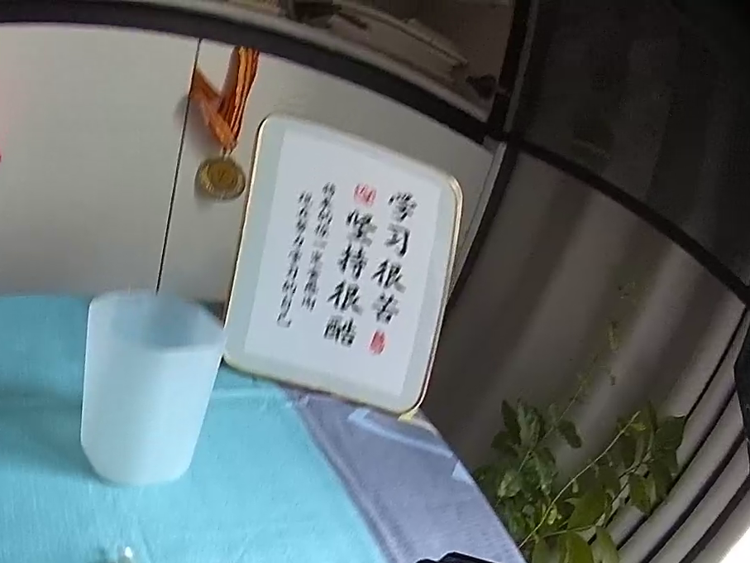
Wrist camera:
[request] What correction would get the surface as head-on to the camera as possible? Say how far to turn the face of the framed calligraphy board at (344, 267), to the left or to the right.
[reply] Turn it 19 deg to the left
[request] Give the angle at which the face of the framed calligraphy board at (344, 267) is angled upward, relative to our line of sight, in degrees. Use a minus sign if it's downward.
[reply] 6
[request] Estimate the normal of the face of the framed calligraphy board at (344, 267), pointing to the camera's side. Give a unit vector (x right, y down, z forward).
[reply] (0.39, -0.07, -0.92)
